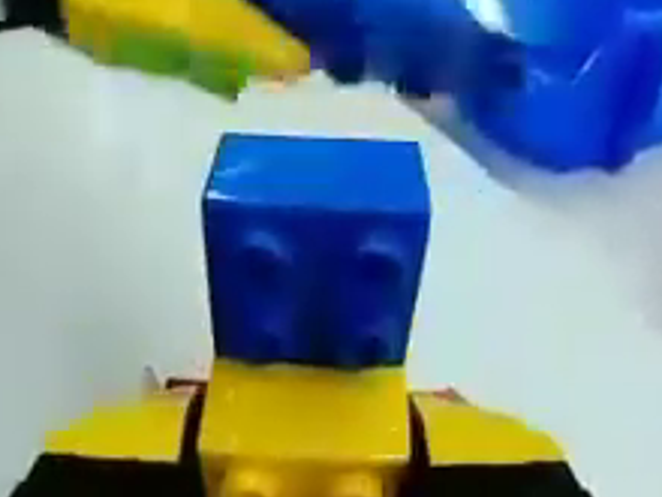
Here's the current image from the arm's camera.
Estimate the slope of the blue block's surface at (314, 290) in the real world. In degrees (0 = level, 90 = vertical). 89°
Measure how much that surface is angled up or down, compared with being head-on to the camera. down by 42°
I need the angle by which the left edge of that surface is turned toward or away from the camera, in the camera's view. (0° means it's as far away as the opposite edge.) away from the camera by 2°
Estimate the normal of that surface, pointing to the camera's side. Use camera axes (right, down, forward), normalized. (-0.01, 0.61, -0.79)
